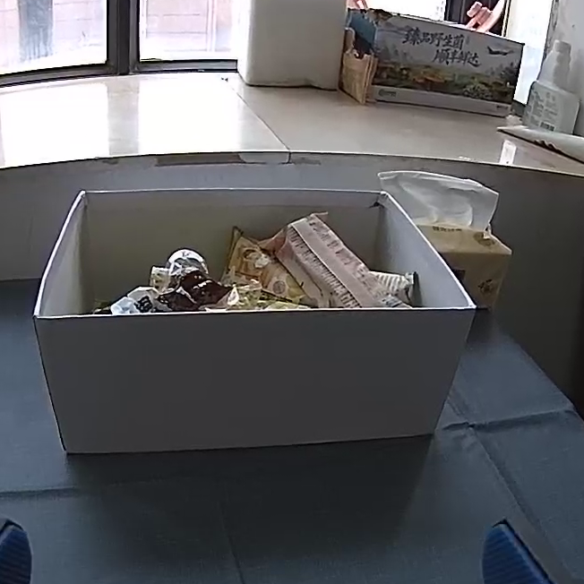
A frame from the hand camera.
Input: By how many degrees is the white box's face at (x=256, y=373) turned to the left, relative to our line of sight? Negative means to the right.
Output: -9
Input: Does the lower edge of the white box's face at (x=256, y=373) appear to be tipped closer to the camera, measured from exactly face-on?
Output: no
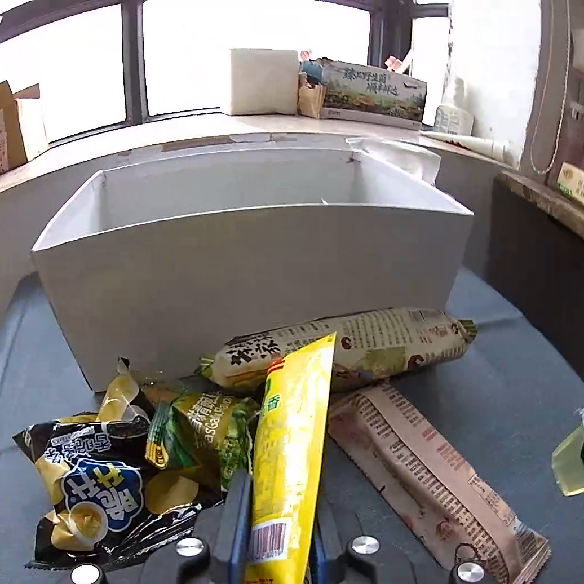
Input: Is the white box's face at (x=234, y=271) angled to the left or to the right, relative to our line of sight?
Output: to the right
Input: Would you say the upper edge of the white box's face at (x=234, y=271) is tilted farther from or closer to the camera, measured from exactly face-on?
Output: closer to the camera
